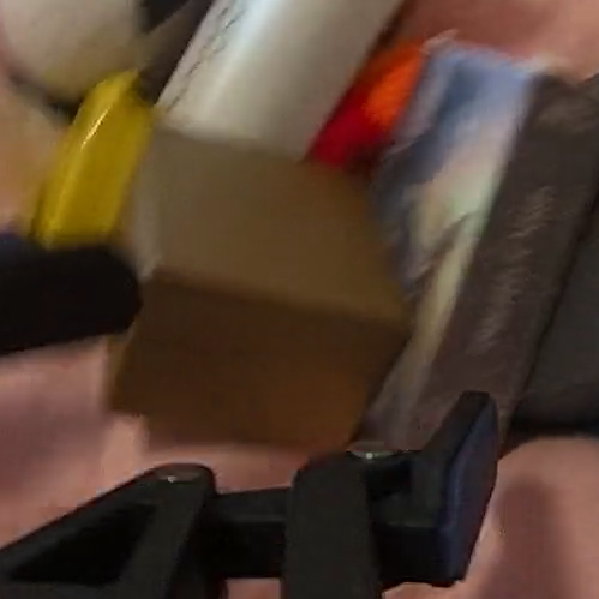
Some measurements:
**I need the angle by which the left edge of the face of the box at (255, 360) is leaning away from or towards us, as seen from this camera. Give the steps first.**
Normal (right, down, forward): x=0.14, y=0.55, z=-0.83
Result: Towards by 7 deg

